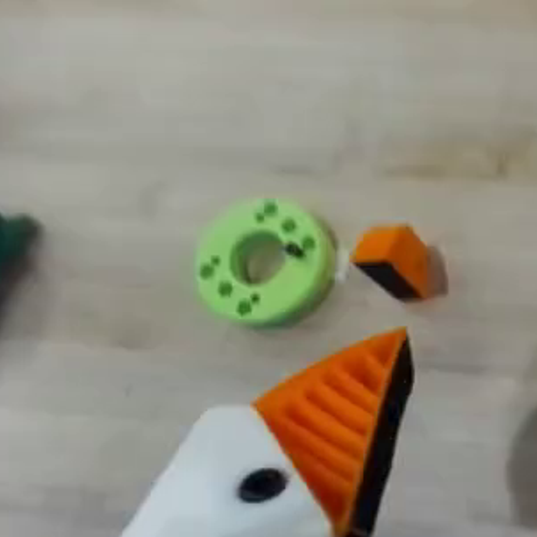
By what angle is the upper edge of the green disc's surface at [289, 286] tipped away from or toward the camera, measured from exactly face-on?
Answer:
away by 19°
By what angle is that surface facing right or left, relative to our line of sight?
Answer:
left by 27°
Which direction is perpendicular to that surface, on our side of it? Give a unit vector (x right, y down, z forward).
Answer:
x=-0.46, y=-0.32, z=-0.83
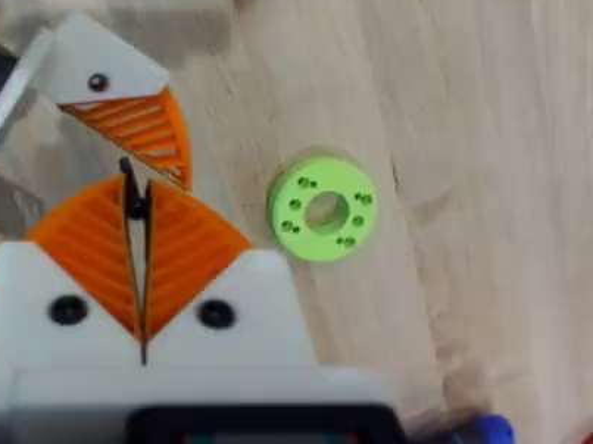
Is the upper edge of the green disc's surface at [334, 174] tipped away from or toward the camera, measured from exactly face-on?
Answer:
toward
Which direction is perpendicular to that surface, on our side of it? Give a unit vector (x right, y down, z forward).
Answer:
x=0.37, y=0.31, z=-0.88
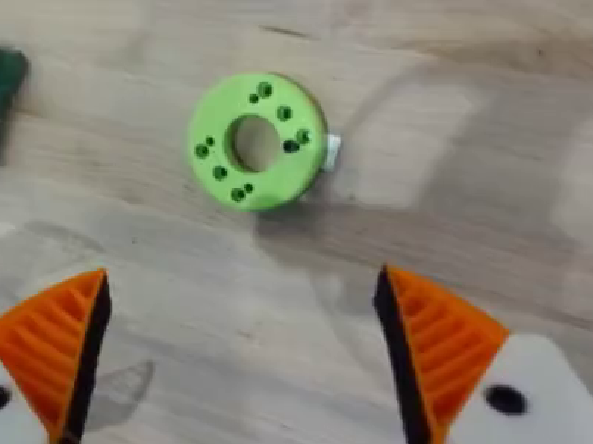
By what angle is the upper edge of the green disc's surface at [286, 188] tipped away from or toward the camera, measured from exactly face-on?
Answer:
toward by 5°
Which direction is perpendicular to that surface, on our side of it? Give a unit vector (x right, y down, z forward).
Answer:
x=-0.20, y=0.15, z=-0.97
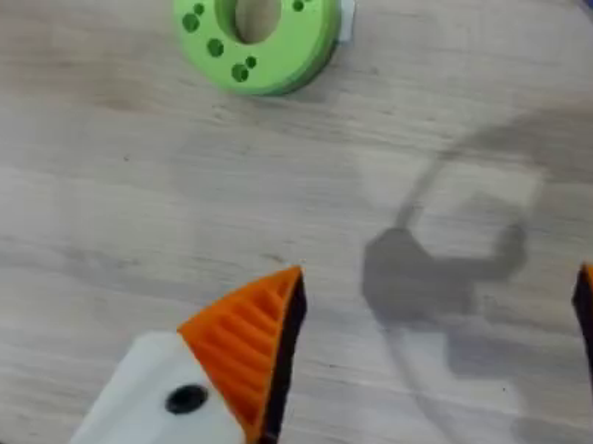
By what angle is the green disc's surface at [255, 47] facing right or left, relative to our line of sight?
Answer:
left by 25°
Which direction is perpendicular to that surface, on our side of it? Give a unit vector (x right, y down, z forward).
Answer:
x=-0.36, y=0.12, z=-0.92
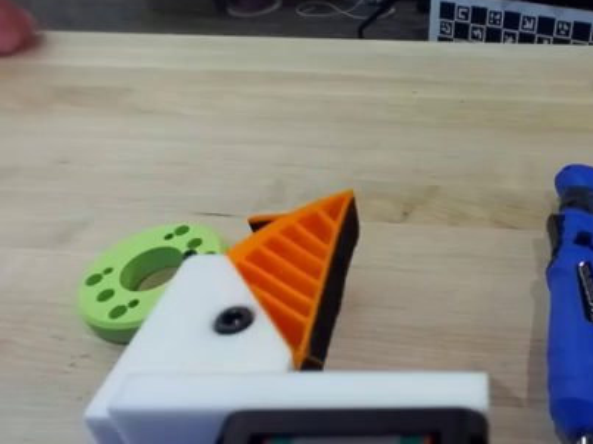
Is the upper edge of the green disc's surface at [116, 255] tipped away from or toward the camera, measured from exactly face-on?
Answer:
away
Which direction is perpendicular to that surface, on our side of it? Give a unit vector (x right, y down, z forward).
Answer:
x=-0.24, y=-0.72, z=-0.65
